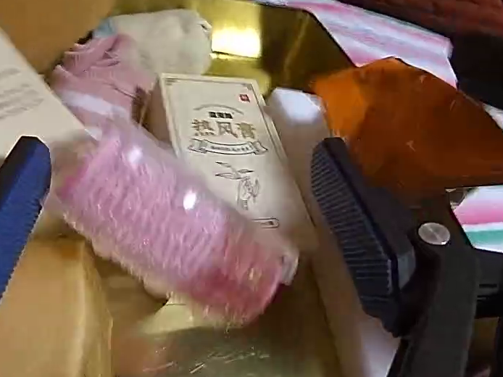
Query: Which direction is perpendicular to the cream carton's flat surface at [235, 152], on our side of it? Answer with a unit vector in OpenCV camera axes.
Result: [0.35, -0.51, -0.79]
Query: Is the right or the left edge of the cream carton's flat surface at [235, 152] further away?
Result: the right edge
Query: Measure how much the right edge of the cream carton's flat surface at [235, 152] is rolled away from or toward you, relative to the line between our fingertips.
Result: away from me by 13 deg
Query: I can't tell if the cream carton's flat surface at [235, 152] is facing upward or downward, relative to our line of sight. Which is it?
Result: upward
